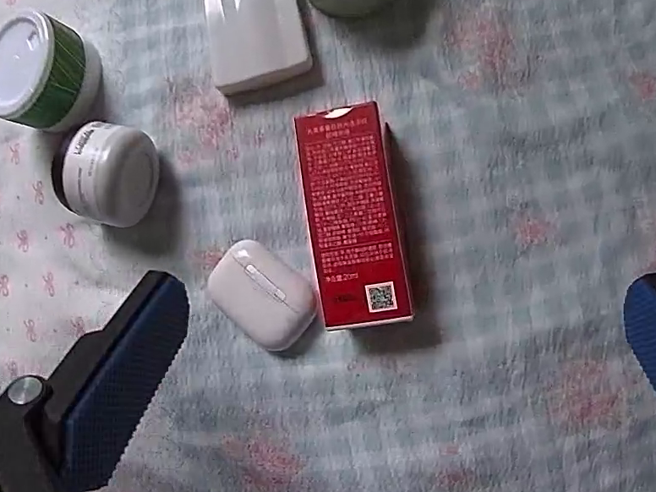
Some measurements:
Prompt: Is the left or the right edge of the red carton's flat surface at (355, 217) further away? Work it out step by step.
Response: Normal (right, down, forward): [-0.20, 0.00, -0.98]
Result: the left edge

